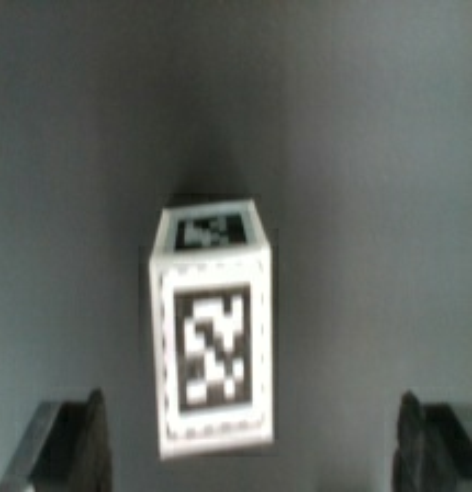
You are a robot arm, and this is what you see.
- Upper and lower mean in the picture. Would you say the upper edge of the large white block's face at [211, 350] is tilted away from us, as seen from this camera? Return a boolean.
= false
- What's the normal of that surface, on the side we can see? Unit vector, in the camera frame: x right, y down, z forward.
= x=0.09, y=0.26, z=-0.96
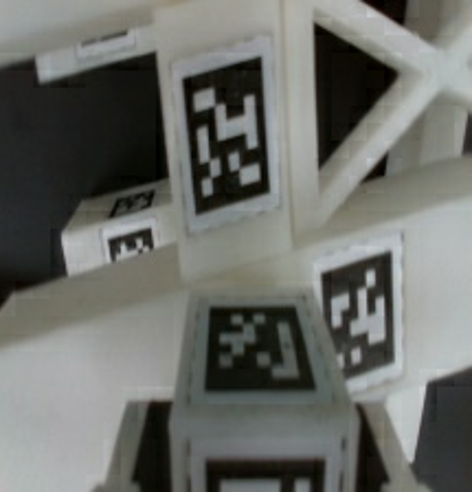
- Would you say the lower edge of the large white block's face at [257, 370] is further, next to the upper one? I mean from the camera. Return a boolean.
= false
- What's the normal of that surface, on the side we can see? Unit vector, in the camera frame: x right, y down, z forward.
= x=0.01, y=-0.93, z=-0.37
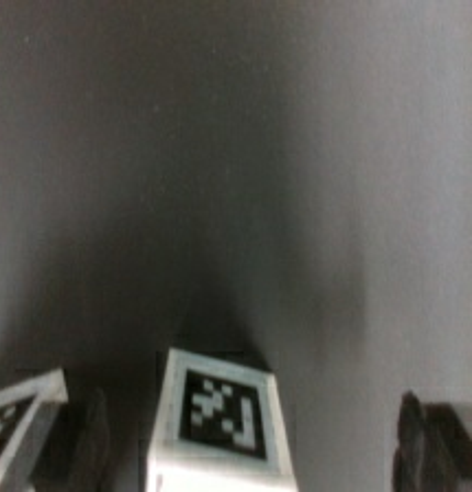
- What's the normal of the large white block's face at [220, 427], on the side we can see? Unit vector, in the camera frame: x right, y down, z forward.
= x=0.16, y=-0.96, z=-0.23
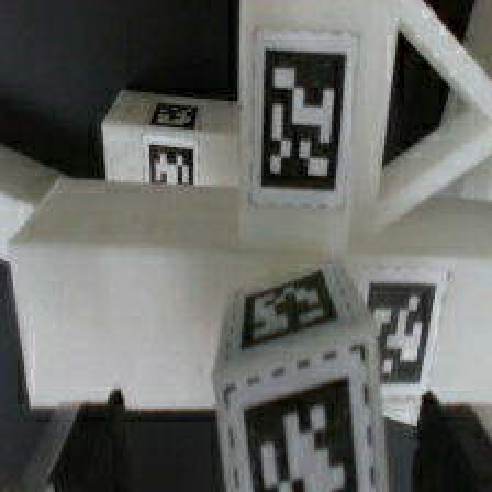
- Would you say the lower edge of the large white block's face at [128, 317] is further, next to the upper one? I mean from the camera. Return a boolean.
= true
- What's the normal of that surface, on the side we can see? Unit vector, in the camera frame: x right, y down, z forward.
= x=0.04, y=0.39, z=-0.92
